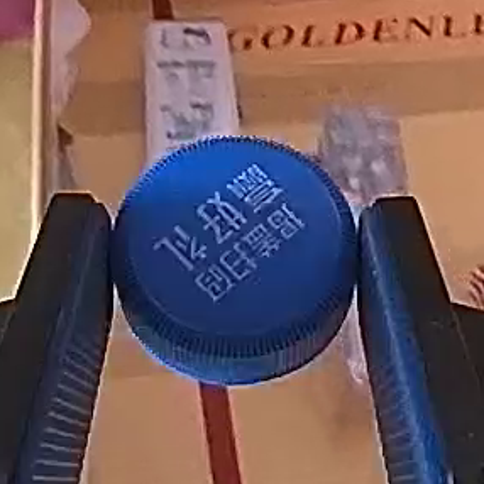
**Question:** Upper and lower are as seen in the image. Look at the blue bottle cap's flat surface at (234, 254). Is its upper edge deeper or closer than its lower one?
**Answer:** Deeper

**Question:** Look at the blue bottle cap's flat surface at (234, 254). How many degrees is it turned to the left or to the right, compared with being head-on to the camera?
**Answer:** Right by 2°

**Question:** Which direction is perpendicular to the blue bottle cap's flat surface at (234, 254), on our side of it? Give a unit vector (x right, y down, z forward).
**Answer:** [0.05, -0.29, -0.96]

